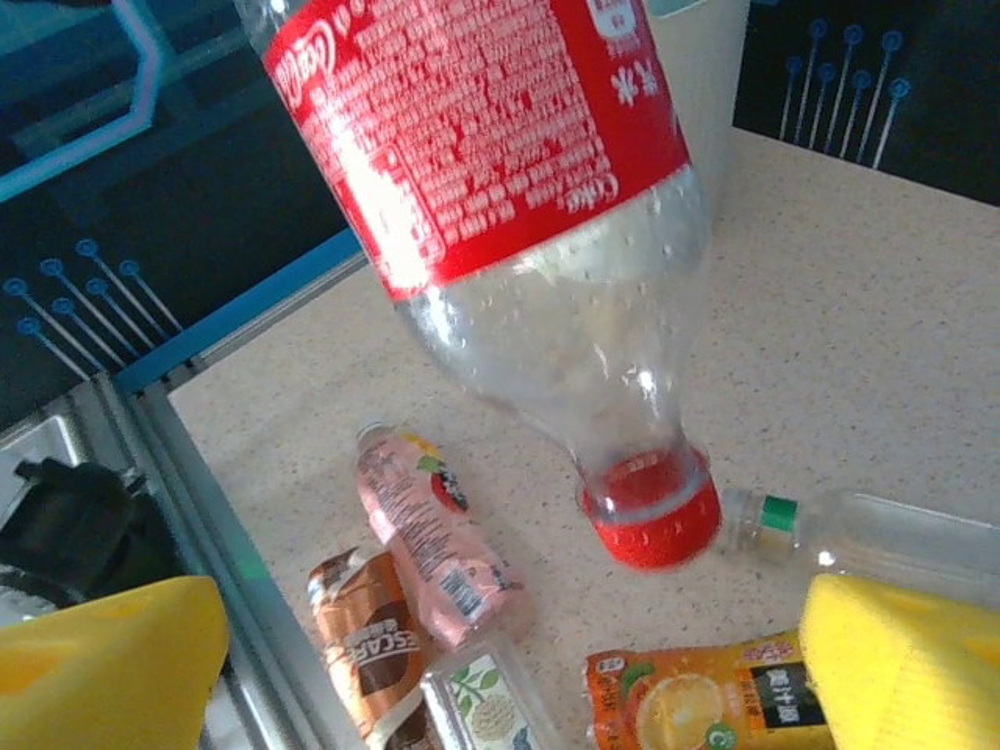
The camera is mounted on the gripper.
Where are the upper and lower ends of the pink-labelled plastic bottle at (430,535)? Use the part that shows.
(364,425) and (499,651)
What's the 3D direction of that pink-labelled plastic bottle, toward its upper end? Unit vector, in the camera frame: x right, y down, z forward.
x=-0.52, y=-0.59, z=0.61
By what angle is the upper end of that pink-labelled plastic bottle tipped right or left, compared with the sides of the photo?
Left by 31 degrees.
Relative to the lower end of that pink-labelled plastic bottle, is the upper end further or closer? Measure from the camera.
Further.
